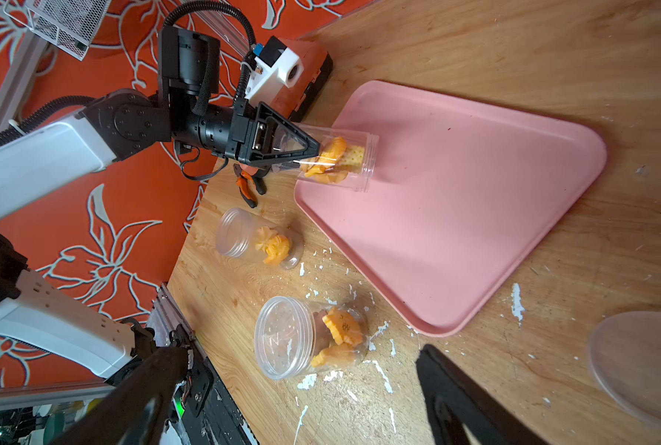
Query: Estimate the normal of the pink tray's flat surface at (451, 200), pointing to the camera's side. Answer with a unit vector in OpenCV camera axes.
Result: [-0.57, -0.30, -0.76]
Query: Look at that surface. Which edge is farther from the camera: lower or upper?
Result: upper
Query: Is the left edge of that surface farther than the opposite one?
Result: yes
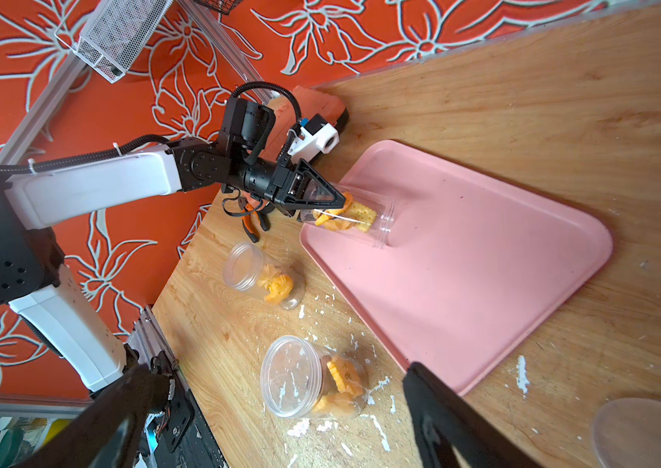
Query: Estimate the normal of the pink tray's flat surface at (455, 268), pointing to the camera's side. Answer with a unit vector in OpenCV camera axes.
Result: [-0.49, -0.44, -0.75]
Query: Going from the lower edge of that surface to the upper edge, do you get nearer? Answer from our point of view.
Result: no
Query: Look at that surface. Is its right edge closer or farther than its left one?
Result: closer
